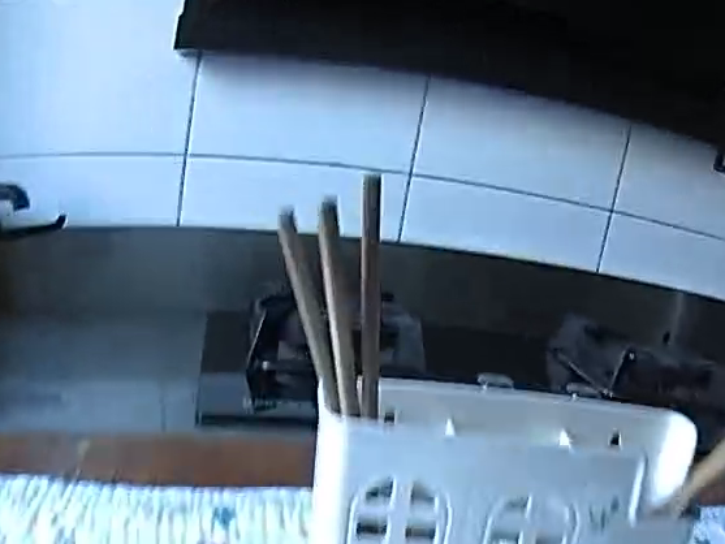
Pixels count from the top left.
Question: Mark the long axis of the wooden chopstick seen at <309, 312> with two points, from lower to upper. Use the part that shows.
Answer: <336, 413> and <283, 210>

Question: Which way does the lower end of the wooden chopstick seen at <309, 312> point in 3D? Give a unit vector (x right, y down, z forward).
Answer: (0.19, 0.89, 0.42)

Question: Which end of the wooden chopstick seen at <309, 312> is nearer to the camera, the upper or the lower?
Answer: Upper.

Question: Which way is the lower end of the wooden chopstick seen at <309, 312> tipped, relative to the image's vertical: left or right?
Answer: Right.

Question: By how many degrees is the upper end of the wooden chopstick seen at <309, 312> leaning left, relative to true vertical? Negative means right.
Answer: 19

